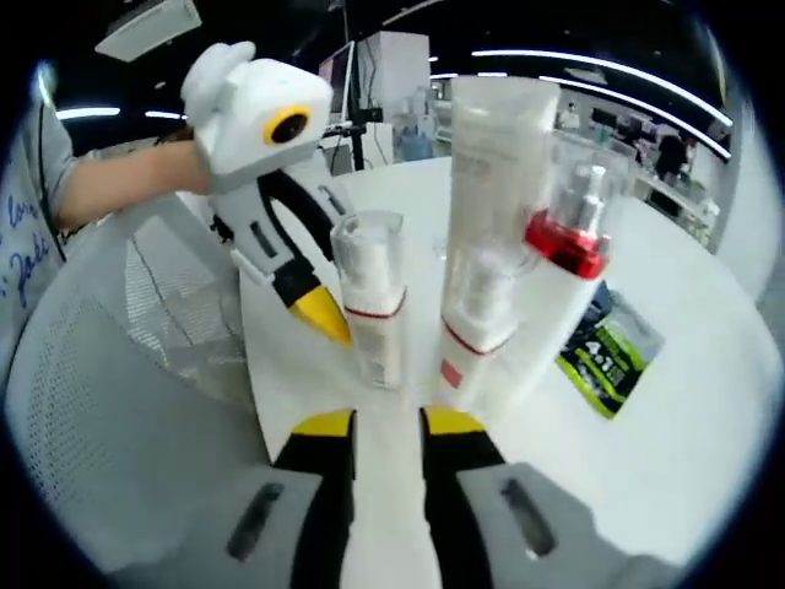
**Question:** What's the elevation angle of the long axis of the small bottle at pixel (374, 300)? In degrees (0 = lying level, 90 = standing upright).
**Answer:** 84°

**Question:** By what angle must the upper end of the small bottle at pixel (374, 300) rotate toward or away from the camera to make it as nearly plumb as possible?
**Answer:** Turn it toward the camera by 6°

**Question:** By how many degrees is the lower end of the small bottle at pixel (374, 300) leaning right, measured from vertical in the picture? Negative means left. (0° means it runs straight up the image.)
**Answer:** 7

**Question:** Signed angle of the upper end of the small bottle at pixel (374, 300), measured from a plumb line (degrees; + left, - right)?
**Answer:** -1

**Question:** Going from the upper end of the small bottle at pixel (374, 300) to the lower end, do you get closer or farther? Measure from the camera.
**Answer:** Farther

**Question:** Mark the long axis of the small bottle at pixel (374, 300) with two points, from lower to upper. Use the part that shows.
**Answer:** (385, 389) and (364, 211)

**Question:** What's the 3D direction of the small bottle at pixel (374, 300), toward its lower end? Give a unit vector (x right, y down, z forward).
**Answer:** x=0.05, y=0.81, z=0.58

